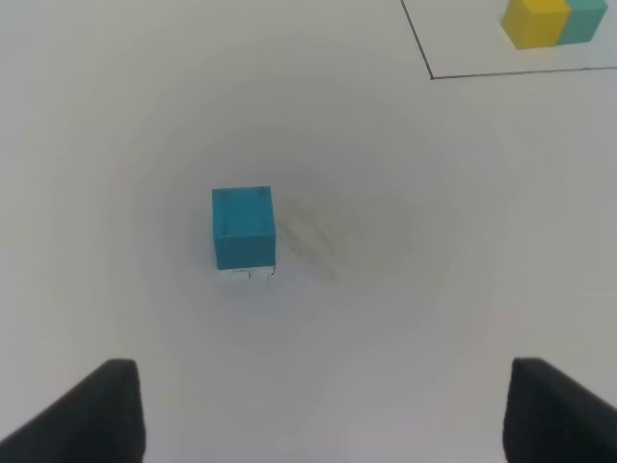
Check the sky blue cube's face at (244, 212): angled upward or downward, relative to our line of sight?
up
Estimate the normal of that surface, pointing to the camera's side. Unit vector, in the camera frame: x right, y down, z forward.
[0.04, -0.53, -0.85]
